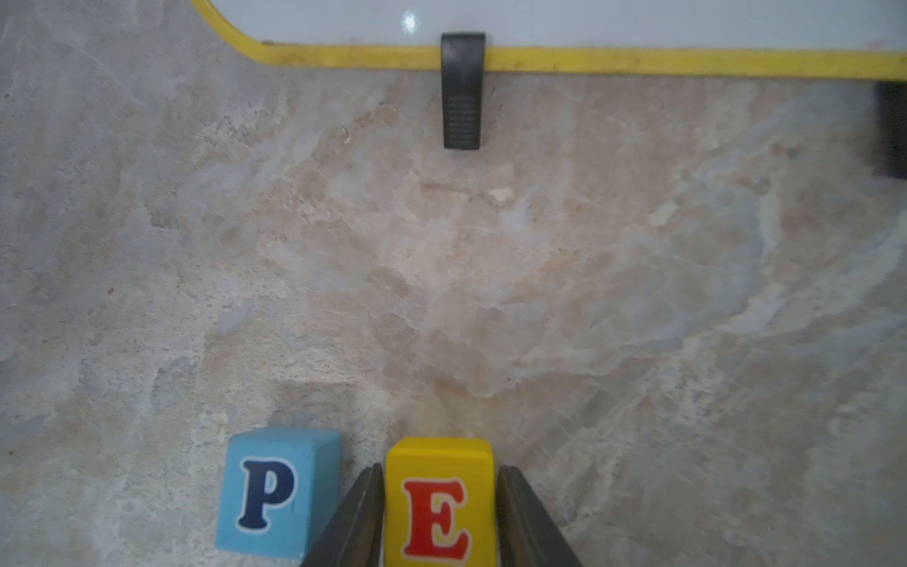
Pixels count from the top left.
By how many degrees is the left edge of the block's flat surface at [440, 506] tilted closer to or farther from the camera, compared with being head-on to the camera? farther by 6 deg
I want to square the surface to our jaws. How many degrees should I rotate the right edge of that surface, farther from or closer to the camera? turn it farther from the camera by 5 deg
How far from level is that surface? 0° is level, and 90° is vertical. 3 deg
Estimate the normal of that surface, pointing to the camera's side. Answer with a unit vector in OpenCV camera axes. [-0.05, -0.23, -0.97]
